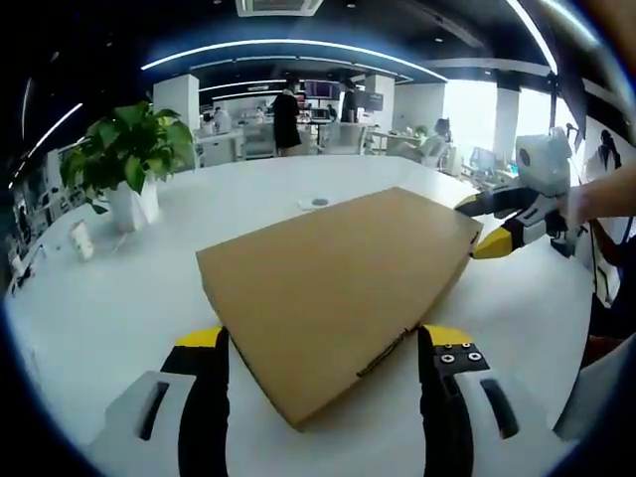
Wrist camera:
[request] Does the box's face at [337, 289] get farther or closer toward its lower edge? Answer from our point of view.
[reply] closer
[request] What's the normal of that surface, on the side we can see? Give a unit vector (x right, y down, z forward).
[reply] x=0.02, y=-0.83, z=-0.56
